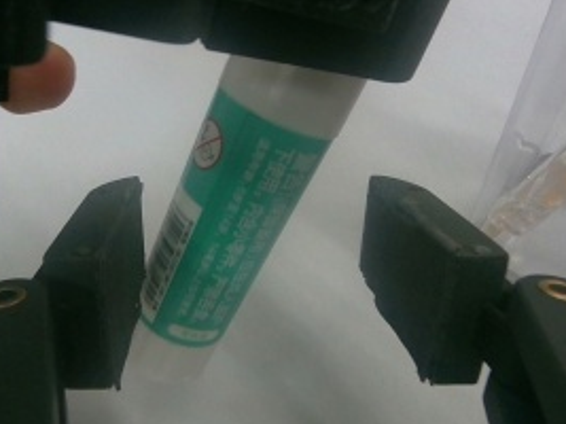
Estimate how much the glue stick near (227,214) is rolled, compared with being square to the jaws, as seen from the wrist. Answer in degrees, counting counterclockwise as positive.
-20

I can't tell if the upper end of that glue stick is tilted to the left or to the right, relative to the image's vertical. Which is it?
Right.

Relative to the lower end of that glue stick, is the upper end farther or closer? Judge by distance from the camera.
Closer.

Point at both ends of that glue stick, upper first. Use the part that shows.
(297,49) and (157,377)

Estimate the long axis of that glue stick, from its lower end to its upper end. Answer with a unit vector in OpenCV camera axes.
(0.40, -0.82, -0.41)

